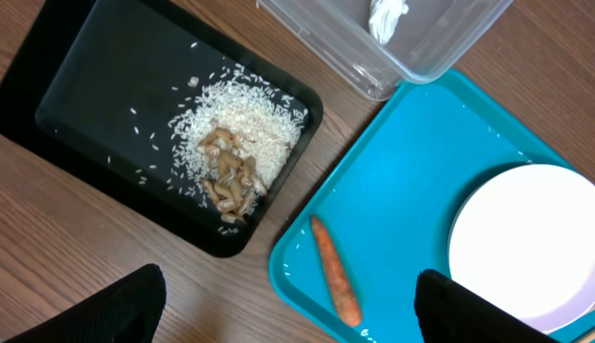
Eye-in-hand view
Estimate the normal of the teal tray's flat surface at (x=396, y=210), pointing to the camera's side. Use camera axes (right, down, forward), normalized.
x=0.05, y=0.08, z=-1.00
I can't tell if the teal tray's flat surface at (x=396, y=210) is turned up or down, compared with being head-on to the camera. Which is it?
down
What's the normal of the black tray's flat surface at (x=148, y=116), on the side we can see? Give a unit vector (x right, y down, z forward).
x=0.05, y=0.08, z=-1.00
